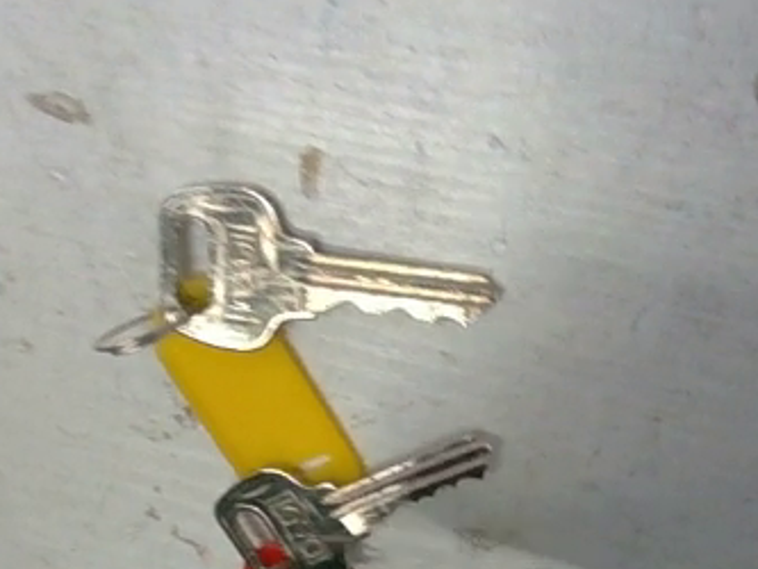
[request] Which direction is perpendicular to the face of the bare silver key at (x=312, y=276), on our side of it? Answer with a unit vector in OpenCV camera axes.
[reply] [-0.28, 0.32, -0.90]
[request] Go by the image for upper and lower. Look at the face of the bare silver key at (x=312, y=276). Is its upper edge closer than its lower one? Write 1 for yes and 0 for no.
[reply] 1
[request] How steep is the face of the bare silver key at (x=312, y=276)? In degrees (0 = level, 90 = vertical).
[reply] 2 degrees
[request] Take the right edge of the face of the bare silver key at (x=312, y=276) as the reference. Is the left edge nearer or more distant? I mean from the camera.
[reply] More distant
